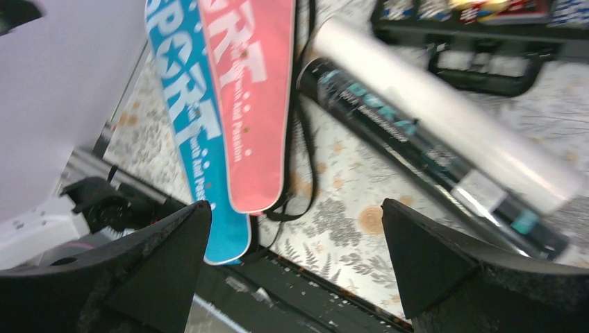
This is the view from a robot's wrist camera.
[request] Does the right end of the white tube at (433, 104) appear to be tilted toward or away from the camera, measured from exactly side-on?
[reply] Toward the camera
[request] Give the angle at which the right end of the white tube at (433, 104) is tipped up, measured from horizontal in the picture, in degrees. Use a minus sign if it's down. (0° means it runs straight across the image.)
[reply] -35
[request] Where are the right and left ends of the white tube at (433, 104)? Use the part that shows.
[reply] (569, 199) and (320, 26)
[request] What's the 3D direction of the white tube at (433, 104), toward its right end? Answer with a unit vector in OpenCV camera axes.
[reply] (0.65, 0.65, -0.39)
